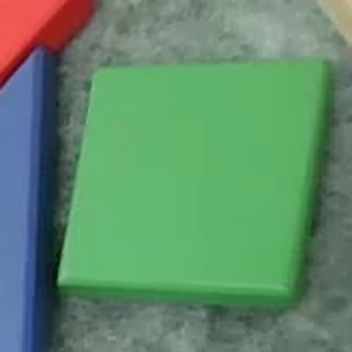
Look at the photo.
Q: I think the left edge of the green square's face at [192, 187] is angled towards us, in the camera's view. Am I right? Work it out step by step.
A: Normal (right, down, forward): (-0.22, -0.42, -0.88)
Result: no
